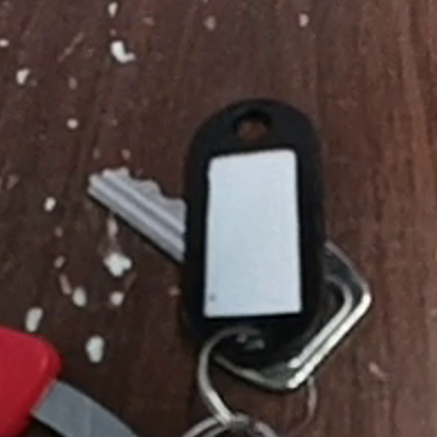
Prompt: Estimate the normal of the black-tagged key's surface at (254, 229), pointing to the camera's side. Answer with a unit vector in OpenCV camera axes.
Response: [-0.25, -0.51, -0.82]

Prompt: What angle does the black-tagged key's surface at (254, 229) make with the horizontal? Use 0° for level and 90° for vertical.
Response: 3 deg

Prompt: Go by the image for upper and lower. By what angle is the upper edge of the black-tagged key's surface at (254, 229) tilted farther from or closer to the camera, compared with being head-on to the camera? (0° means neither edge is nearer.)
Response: 31 deg farther

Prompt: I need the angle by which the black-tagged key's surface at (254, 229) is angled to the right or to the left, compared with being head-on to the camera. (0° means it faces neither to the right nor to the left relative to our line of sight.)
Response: 14 deg left

